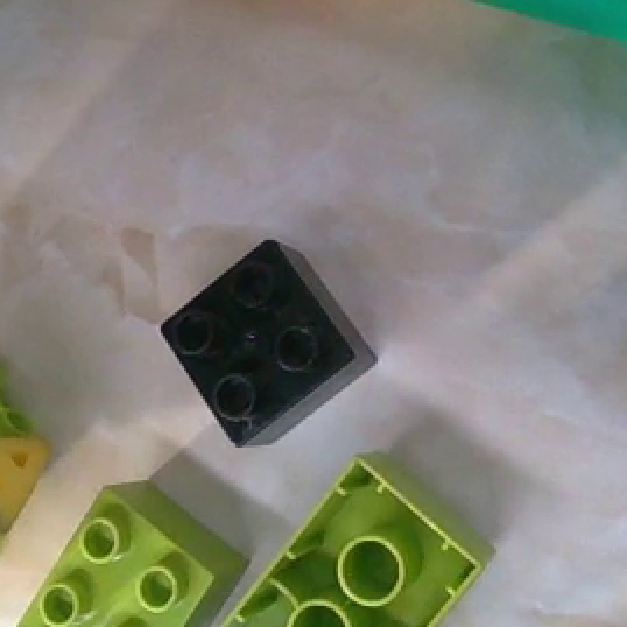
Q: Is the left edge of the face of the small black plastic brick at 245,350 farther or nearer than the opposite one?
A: Farther.
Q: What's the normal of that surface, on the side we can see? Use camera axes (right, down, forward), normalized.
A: [-0.30, -0.10, -0.95]
